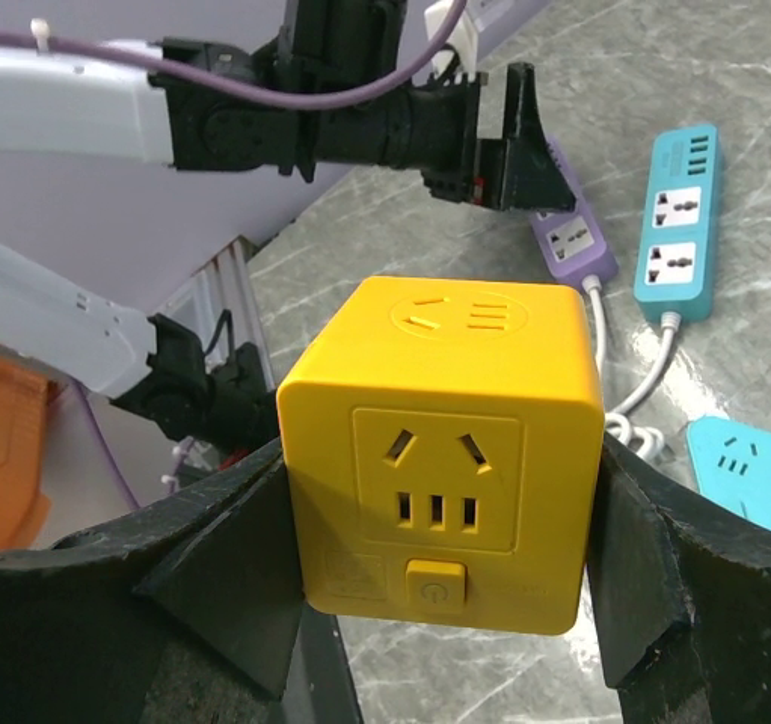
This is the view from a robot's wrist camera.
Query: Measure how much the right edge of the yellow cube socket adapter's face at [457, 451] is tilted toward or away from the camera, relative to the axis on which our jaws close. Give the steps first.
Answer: Normal (right, down, forward): [-0.22, 0.40, -0.89]
Line between the fingertips: [0.99, 0.00, -0.15]
Result: 4 degrees toward
